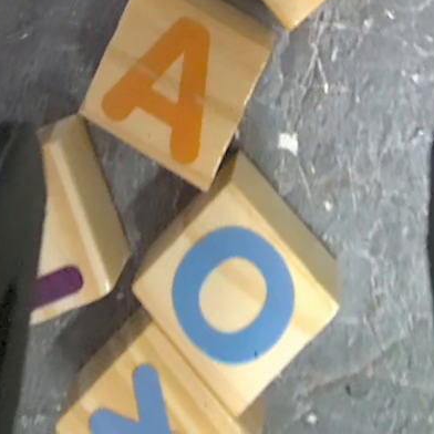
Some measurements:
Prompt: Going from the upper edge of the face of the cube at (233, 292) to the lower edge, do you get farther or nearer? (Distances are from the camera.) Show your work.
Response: Normal (right, down, forward): (-0.17, 0.45, -0.88)
Result: farther

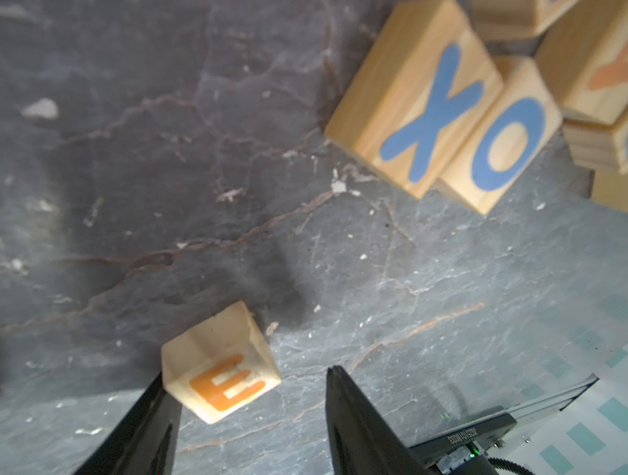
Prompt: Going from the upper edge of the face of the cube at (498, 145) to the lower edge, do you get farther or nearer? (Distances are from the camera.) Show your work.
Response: Normal (right, down, forward): (0.48, 0.51, -0.72)
Result: farther

